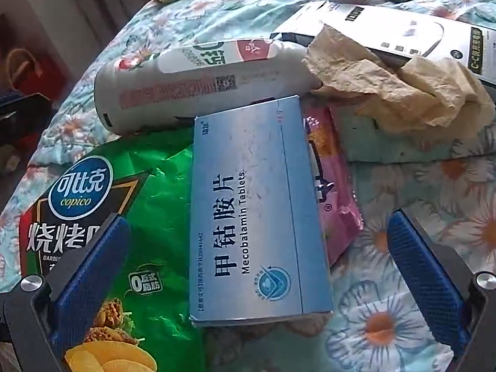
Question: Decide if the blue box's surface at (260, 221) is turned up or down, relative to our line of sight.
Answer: Up

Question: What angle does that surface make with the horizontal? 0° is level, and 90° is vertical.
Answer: 5°

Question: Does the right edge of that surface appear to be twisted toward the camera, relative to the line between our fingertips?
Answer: Yep

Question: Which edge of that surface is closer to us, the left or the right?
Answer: Right

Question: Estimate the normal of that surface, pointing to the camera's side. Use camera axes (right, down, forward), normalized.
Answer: x=-0.28, y=-0.44, z=-0.85

